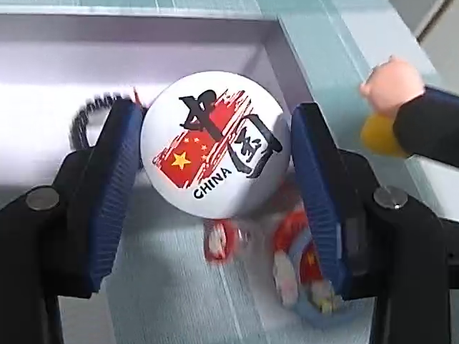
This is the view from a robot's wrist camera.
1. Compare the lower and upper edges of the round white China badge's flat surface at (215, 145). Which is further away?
upper
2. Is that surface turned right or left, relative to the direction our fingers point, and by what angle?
1° left
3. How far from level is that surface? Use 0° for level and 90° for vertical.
25°
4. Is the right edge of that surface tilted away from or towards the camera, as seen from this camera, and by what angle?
0°
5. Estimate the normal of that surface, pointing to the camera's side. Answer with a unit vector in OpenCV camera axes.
(0.03, -0.10, -0.99)
